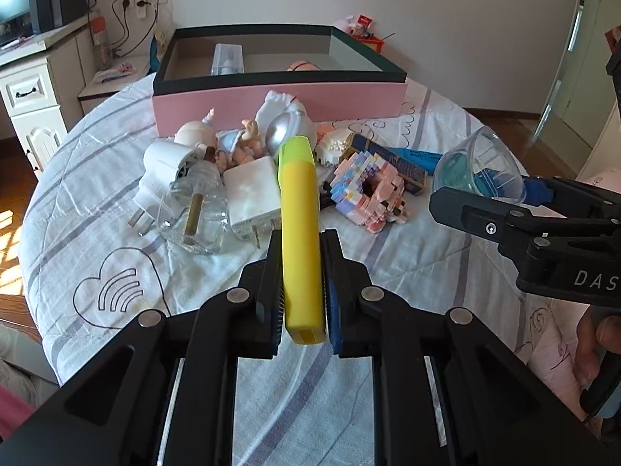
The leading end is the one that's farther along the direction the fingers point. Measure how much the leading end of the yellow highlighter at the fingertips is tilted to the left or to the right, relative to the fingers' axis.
left by 1°

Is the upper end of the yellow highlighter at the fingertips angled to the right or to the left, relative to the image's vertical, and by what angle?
left by 2°

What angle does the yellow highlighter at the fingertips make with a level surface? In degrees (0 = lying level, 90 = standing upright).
2°

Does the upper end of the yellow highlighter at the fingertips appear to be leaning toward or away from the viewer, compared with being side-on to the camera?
away

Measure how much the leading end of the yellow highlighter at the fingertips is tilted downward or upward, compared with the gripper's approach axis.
up by 25°

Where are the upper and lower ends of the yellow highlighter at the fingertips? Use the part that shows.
(298, 135) and (306, 344)

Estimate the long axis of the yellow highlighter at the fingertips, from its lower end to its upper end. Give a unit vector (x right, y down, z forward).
[-0.05, -0.81, 0.58]

